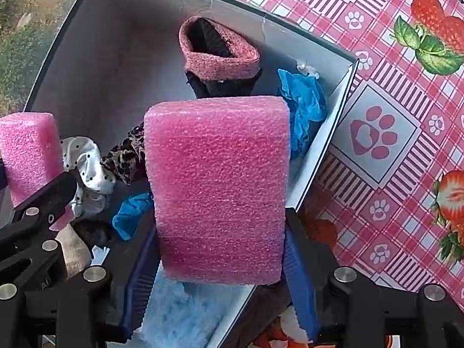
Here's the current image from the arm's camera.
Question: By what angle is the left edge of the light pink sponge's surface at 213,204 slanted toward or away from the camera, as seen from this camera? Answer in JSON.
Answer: {"direction": "away", "degrees": 6}

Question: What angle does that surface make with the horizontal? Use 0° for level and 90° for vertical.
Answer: 17 degrees.

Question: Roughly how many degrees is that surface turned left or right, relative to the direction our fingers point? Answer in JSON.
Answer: {"direction": "left", "degrees": 4}

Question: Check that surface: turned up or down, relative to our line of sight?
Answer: Down.

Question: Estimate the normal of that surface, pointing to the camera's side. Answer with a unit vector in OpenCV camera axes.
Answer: [-0.04, 0.33, -0.94]

